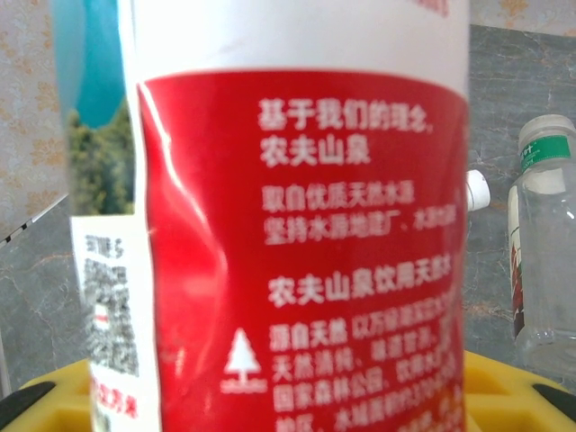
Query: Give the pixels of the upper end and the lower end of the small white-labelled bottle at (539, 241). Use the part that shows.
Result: (541, 115) and (536, 370)
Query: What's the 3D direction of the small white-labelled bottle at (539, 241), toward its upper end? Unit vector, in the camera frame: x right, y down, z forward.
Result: [0.40, -0.76, 0.52]
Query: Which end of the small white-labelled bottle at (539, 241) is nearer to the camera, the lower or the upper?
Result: Lower
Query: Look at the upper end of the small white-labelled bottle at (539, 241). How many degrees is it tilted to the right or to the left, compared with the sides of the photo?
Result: Right by 1°
